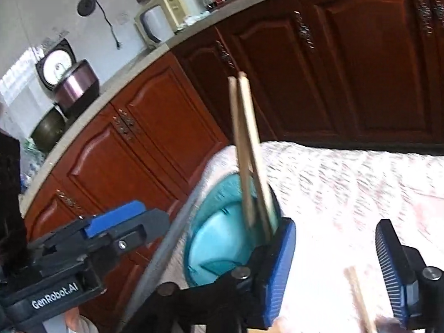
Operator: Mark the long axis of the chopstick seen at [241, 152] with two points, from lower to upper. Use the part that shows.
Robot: [252, 227] and [235, 76]
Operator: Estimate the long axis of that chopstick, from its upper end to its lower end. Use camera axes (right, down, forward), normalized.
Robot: (0.15, 0.86, 0.48)
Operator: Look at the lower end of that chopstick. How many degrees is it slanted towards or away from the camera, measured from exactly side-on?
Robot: 29° away
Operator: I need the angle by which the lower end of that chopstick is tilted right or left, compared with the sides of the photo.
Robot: 7° right
